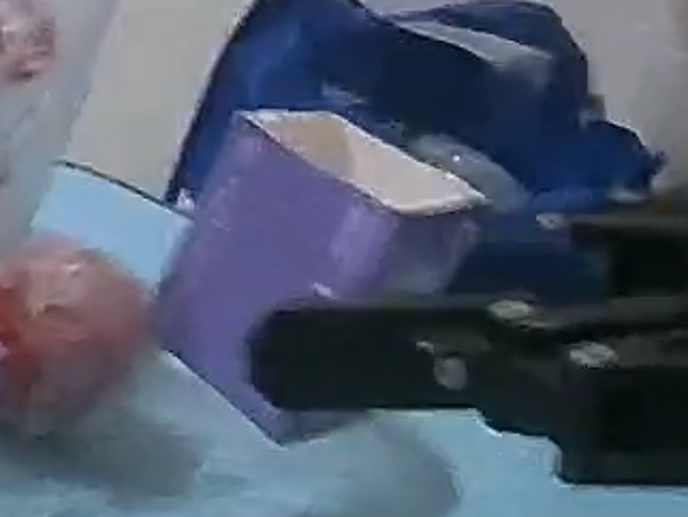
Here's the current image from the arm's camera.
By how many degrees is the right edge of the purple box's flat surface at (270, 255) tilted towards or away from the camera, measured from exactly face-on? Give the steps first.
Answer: Normal (right, down, forward): [-0.43, -0.10, -0.90]
Result: 28° towards the camera
